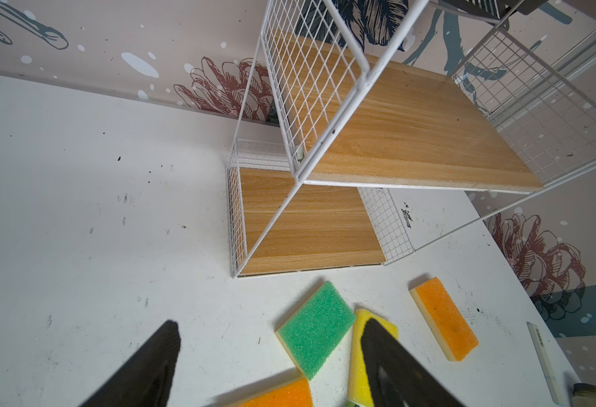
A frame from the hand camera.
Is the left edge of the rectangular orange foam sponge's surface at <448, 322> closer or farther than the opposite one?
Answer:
closer
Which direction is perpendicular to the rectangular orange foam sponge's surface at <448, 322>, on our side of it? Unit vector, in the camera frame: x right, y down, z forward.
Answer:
(0.37, -0.50, -0.79)
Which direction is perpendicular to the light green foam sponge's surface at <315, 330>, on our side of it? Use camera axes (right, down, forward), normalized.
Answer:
(0.41, -0.49, -0.77)
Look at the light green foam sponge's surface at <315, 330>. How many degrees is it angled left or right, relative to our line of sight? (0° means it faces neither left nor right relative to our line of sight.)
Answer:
right by 28 deg
